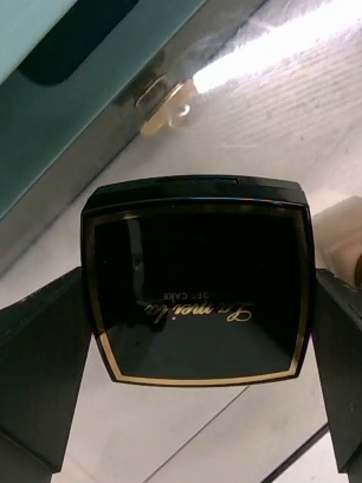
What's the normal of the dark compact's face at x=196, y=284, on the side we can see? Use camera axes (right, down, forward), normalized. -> [-0.08, 0.34, -0.94]
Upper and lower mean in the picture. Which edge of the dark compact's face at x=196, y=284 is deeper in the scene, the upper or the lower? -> the lower edge
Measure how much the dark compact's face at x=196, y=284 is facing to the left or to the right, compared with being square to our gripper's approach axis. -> to the right by 1°
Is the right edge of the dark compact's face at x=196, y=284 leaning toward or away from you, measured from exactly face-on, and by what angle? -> toward me by 3°
